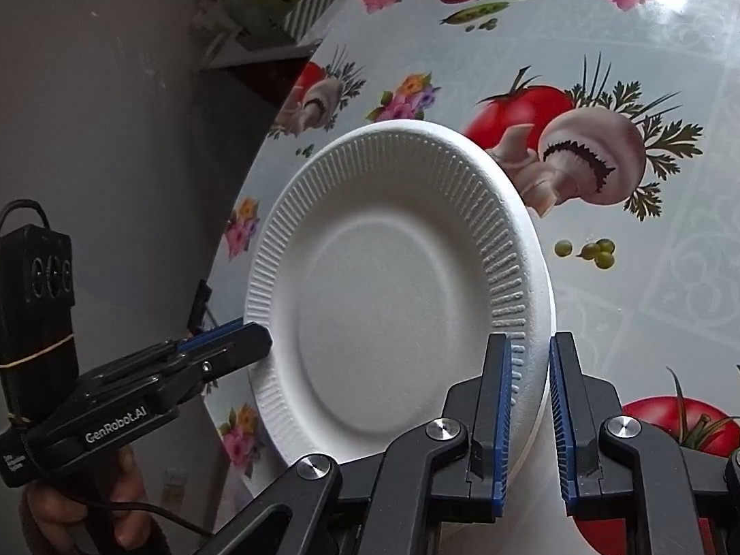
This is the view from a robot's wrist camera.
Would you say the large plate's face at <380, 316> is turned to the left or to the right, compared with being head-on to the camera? left
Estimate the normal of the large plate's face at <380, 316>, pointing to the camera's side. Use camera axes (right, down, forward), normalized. (-0.70, -0.15, -0.70)
